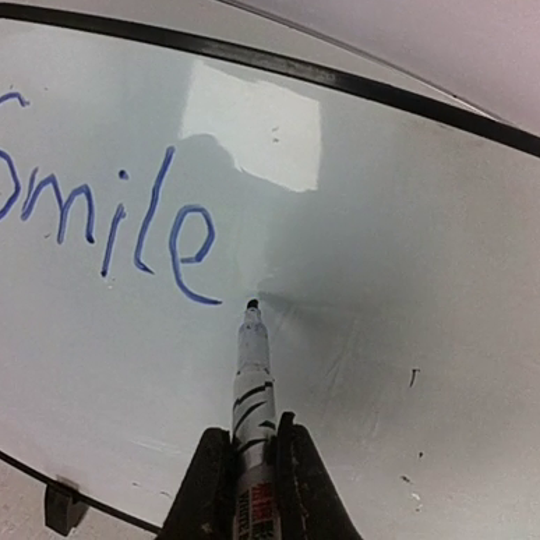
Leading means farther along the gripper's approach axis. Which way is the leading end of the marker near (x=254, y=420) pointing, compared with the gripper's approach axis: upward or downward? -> down
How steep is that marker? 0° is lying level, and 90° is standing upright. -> 37 degrees
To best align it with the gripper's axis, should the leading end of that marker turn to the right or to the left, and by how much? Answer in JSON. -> {"turn": "none", "degrees": 0}
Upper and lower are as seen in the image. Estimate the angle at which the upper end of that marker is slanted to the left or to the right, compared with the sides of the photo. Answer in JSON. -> {"direction": "left", "degrees": 1}
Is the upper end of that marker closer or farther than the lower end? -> farther
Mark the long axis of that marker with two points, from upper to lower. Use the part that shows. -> (x=252, y=300) and (x=255, y=539)
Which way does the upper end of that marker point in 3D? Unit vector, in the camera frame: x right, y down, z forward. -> (-0.04, -0.34, 0.94)
